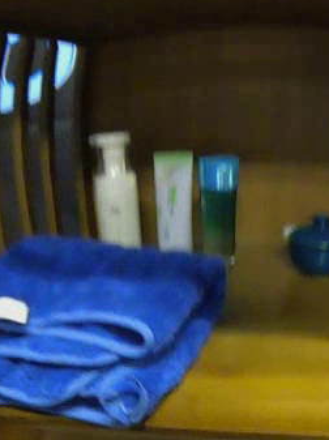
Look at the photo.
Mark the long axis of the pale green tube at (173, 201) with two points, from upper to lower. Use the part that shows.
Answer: (173, 151) and (175, 251)
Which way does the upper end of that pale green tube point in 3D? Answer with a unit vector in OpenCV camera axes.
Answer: (-0.06, -0.99, -0.11)
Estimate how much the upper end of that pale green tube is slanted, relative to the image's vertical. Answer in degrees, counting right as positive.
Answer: -1
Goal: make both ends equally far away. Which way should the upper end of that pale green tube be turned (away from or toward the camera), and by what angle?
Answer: turn it 4 degrees away from the camera
